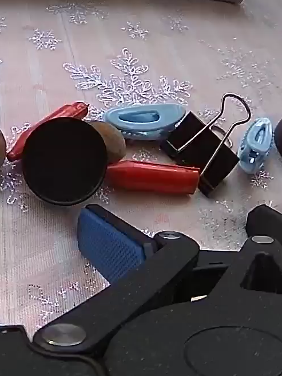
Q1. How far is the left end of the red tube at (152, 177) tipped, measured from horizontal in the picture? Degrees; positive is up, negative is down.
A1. 5

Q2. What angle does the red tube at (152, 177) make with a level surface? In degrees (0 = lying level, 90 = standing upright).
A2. 2 degrees

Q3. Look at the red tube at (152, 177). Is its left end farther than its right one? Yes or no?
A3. no

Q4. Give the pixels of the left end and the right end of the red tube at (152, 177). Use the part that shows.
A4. (106, 173) and (199, 181)

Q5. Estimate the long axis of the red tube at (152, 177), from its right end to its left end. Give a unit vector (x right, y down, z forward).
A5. [-0.94, -0.09, -0.34]

